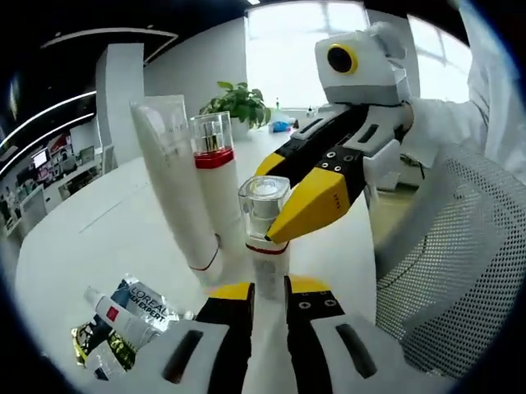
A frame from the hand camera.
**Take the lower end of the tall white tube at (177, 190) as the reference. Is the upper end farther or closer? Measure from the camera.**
closer

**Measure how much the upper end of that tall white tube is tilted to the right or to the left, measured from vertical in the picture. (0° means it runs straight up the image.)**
left by 18 degrees

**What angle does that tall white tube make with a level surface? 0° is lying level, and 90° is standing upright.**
87 degrees

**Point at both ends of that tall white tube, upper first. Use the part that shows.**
(156, 93) and (216, 281)

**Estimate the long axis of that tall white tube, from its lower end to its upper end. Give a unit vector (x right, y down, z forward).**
[-0.10, -0.87, -0.47]

